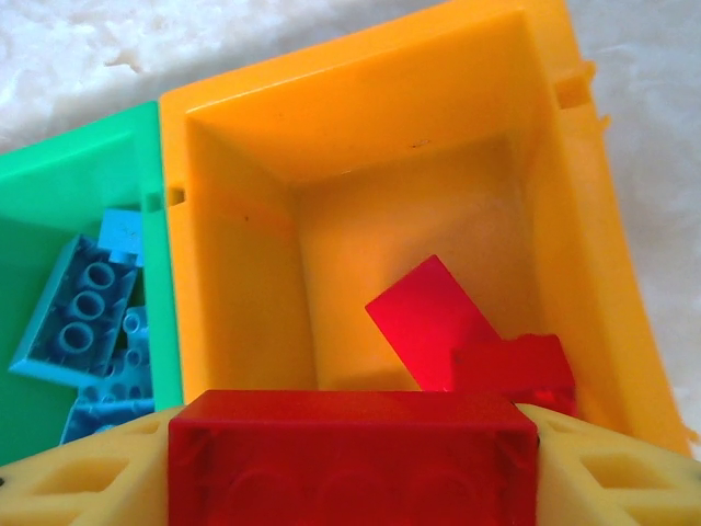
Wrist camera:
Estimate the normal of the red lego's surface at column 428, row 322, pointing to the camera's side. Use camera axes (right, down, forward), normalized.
x=-0.30, y=-0.11, z=-0.95
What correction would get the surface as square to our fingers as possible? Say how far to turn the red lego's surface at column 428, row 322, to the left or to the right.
Turn it right by 20°
